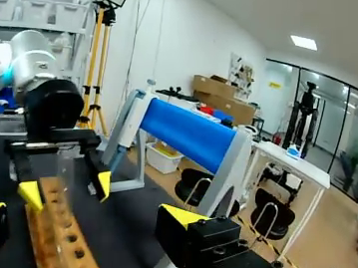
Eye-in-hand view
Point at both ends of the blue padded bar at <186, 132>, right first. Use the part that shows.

<225, 155> and <146, 111>

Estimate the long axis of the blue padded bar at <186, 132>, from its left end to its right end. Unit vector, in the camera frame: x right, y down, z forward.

x=0.68, y=0.38, z=-0.63

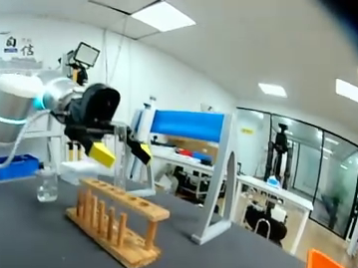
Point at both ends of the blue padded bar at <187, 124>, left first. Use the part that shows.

<151, 120> and <223, 131>

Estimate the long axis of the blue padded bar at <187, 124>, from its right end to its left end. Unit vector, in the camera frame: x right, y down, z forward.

x=-0.79, y=-0.11, z=0.61

